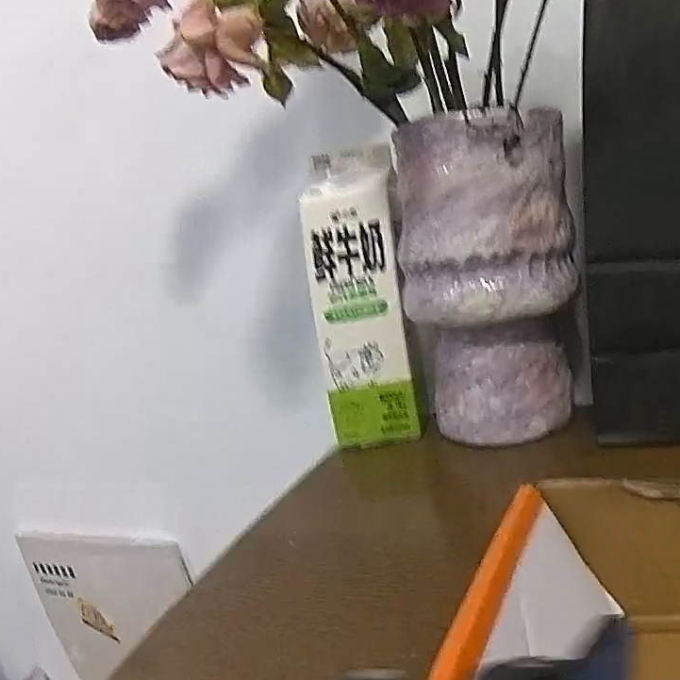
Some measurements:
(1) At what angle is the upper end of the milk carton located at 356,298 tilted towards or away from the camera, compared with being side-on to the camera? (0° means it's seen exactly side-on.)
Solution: 5 degrees towards
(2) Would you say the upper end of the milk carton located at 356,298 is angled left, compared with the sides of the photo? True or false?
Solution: True
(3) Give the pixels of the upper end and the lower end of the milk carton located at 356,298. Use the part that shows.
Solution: 340,151 and 383,445
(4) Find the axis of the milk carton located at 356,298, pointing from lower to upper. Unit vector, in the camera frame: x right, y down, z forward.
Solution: [-0.19, -0.97, -0.14]
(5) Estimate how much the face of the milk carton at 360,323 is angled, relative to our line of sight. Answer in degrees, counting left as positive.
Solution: 13
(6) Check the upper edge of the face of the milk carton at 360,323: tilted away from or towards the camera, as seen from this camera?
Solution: Towards
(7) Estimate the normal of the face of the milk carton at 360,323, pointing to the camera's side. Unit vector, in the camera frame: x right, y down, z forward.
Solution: [-0.25, 0.19, -0.95]
